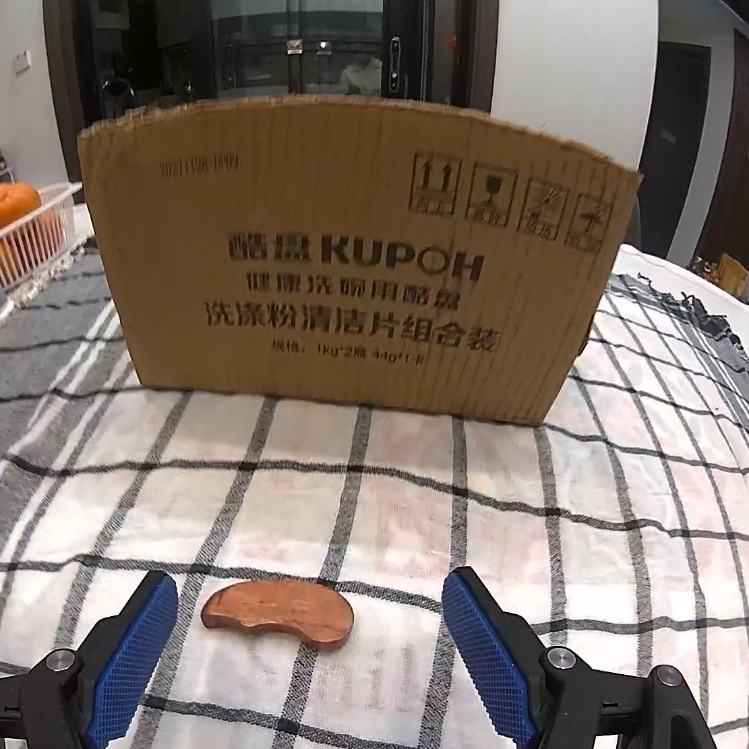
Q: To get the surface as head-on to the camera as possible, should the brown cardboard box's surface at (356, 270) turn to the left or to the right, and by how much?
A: turn it 4 degrees right
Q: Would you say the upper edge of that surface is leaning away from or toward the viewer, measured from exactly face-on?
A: toward
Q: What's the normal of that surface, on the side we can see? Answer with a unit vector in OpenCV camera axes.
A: [-0.04, 0.65, -0.76]
